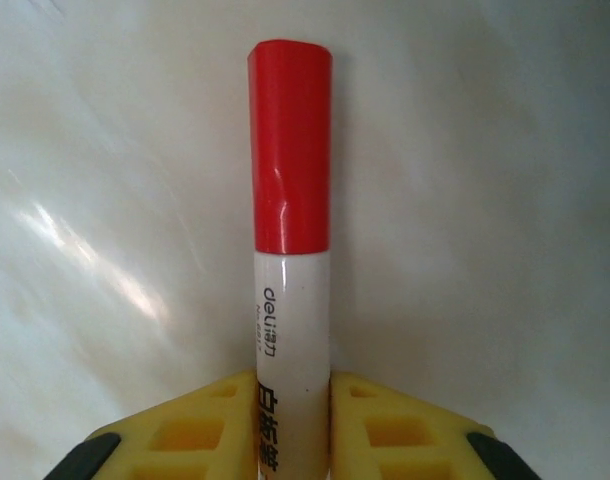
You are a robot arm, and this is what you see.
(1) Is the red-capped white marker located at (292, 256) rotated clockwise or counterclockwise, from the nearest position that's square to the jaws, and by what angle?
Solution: 1 deg CCW
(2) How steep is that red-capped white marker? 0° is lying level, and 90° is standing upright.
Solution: 1 deg
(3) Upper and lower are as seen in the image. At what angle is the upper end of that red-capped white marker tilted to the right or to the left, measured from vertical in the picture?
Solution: 1 deg left
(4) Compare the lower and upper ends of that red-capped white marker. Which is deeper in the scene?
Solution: Lower
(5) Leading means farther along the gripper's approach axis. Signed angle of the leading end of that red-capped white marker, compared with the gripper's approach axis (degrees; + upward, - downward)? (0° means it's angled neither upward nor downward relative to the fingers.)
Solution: 72
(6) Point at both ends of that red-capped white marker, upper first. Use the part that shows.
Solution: (288, 40) and (297, 479)
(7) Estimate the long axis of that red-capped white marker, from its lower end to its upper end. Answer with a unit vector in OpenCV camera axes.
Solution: [-0.02, -0.99, -0.13]
